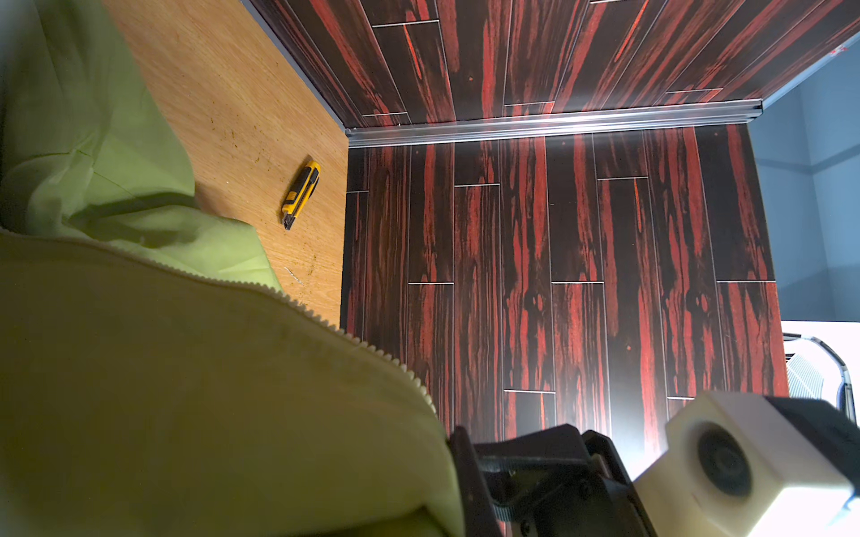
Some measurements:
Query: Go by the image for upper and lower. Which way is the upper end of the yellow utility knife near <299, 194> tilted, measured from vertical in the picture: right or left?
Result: Right.
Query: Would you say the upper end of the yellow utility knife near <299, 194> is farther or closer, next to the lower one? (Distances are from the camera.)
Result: Farther.
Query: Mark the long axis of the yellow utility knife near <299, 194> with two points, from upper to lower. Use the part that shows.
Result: <317, 162> and <282, 227>
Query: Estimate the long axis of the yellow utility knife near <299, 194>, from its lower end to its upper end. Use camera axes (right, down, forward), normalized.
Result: (0.12, -0.79, 0.60)
